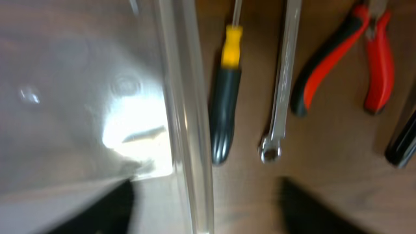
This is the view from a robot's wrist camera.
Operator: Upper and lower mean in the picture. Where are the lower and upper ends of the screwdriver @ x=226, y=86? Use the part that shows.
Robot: x=217, y=165 and x=237, y=0
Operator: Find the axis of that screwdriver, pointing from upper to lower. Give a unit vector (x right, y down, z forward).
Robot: (-0.09, 0.94, 0.34)
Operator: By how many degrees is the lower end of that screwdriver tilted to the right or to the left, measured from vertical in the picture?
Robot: 7° to the left
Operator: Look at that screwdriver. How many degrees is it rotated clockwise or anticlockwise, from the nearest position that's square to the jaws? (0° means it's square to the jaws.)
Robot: 5° clockwise
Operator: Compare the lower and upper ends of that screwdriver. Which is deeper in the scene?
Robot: the lower end
